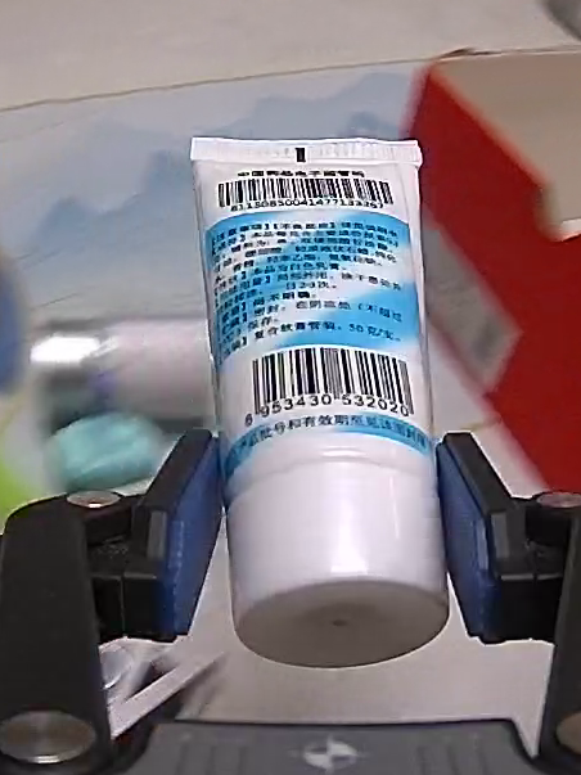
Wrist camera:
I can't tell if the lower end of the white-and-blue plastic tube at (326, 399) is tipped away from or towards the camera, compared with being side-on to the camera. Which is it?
towards the camera
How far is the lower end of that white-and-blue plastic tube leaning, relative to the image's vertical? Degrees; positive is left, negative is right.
-2
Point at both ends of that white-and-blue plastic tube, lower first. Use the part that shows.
(335, 666) and (317, 130)
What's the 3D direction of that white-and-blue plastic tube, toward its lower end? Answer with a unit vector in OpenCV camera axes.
[0.01, 0.84, -0.54]
